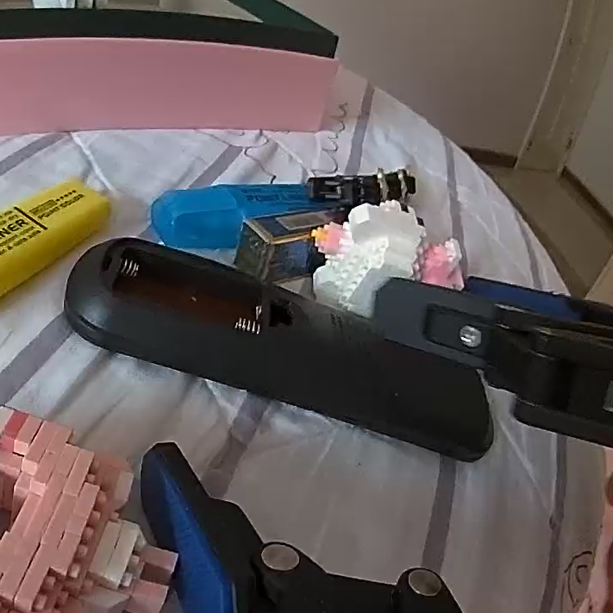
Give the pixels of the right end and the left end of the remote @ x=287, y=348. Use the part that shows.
x=493, y=436 and x=70, y=268
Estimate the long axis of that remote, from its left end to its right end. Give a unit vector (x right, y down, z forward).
(0.91, 0.34, 0.22)
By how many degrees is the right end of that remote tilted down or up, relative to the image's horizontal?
22 degrees down
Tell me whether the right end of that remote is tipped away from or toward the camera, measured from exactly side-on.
away from the camera
